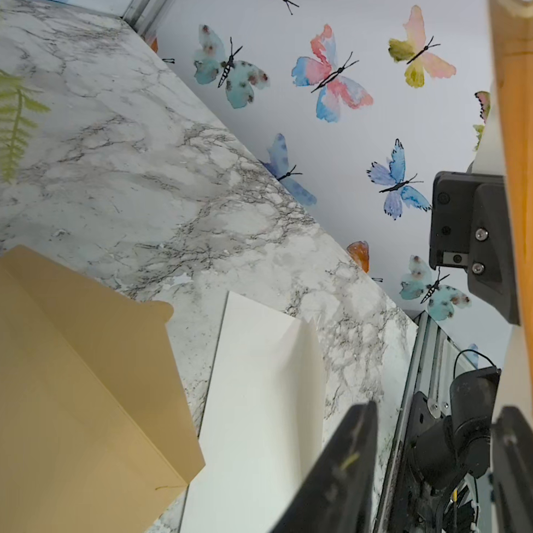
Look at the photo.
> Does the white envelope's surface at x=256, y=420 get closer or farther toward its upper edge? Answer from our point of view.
farther
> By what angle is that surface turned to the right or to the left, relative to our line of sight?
33° right
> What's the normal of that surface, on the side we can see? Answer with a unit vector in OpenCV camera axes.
x=0.54, y=-0.58, z=-0.62
